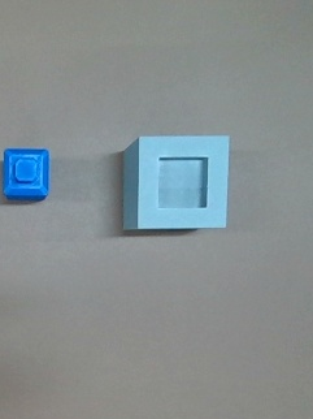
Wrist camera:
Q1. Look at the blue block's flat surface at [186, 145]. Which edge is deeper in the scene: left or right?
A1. The right edge

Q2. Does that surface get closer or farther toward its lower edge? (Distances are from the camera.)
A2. Closer

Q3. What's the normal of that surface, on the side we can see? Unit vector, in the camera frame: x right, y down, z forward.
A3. (0.25, -0.09, -0.96)

